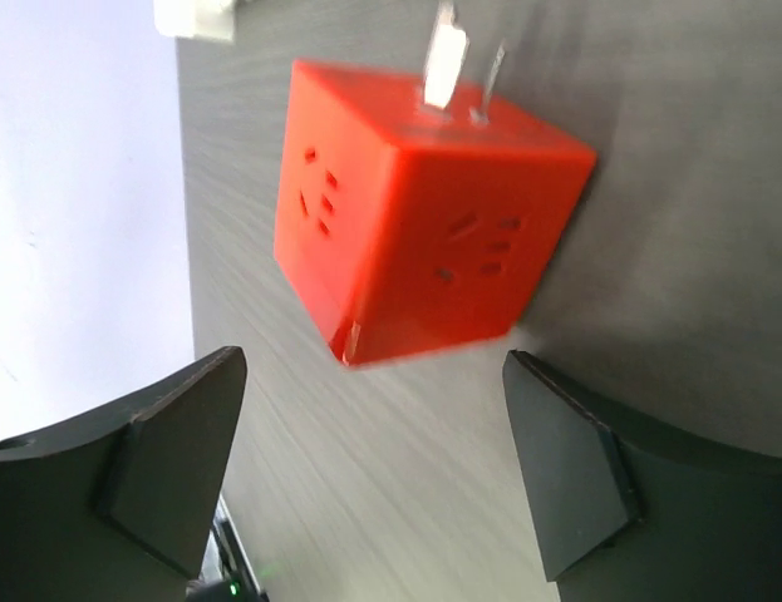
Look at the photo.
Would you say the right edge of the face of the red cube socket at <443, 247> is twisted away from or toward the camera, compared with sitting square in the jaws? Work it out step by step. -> Normal (right, down, forward): (0.45, 0.63, -0.63)
Line between the fingertips: (1.00, 0.01, 0.02)
Result: Away
